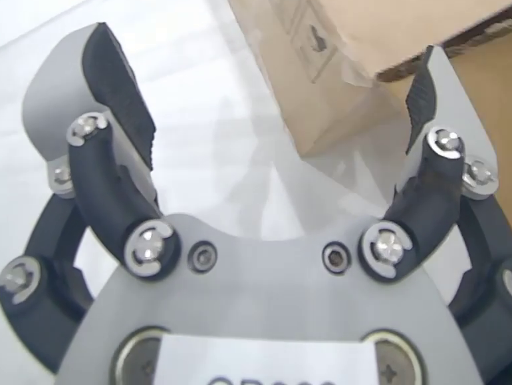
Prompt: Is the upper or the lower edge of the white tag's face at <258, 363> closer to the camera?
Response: Lower

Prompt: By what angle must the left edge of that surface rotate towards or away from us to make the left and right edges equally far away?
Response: Turn it 3° towards us

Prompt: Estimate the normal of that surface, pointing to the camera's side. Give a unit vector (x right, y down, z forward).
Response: (-0.05, -0.49, -0.87)

